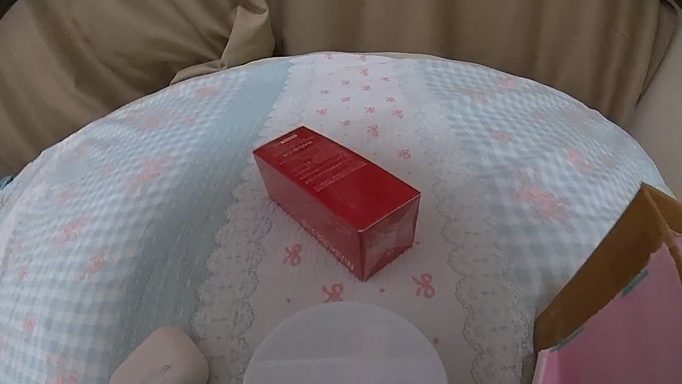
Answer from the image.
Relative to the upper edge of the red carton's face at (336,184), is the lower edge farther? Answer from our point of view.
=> No.
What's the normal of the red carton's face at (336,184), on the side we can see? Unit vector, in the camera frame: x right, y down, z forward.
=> [-0.08, -0.73, -0.67]
